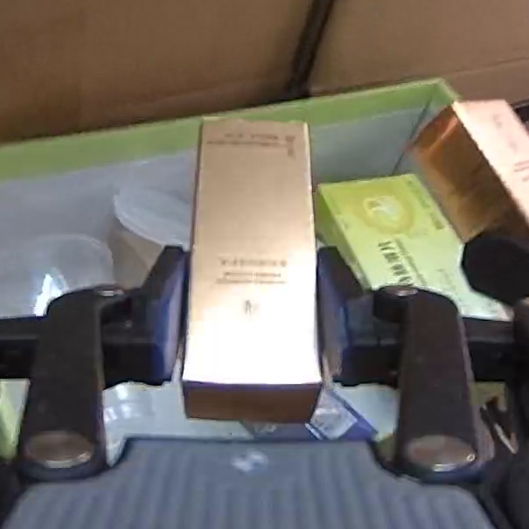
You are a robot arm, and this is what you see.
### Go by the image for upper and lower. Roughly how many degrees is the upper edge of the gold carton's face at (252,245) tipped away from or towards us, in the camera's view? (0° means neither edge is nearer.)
Away from us by 40°.

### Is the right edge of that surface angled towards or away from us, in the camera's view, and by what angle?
Away from us by 7°.

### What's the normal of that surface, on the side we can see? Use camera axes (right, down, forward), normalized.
(0.10, -0.62, -0.78)

